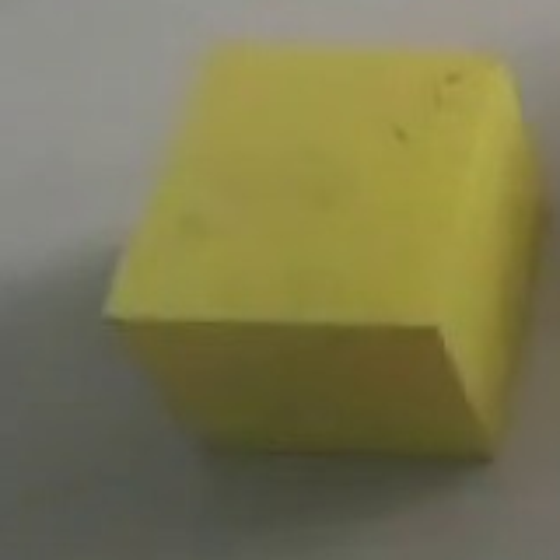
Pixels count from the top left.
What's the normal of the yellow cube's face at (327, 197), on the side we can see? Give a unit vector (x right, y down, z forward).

(-0.26, -0.49, -0.83)

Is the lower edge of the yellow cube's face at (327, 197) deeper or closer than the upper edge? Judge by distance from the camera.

closer

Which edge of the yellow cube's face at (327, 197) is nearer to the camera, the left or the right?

right

